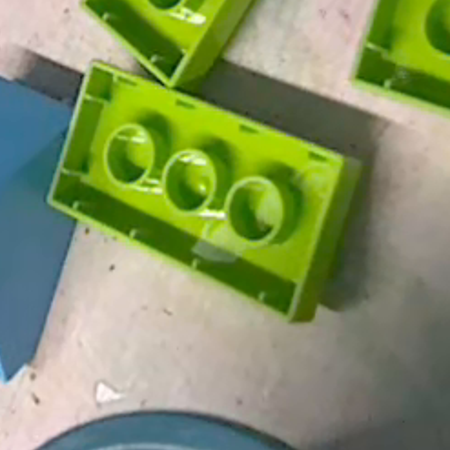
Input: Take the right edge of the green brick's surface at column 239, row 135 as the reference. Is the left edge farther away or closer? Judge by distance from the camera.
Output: farther away
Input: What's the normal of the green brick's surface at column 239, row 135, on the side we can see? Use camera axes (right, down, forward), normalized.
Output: x=-0.46, y=0.04, z=-0.89
